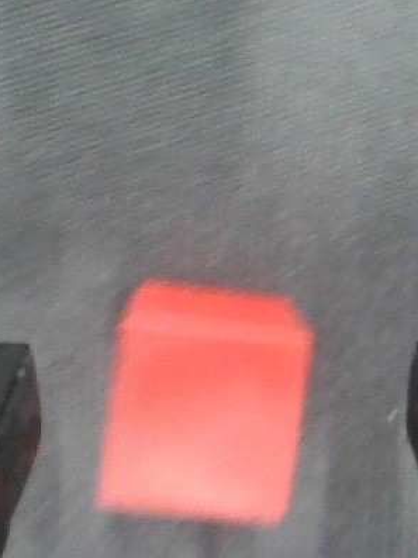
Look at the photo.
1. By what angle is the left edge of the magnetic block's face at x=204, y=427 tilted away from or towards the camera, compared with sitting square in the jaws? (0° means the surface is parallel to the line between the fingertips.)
Towards by 2 deg.
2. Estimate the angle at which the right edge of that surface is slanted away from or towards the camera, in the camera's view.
Away by 3 deg.
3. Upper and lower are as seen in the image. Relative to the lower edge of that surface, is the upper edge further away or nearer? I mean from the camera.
Nearer.
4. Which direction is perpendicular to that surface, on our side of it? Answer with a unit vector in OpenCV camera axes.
x=0.05, y=0.15, z=-0.99
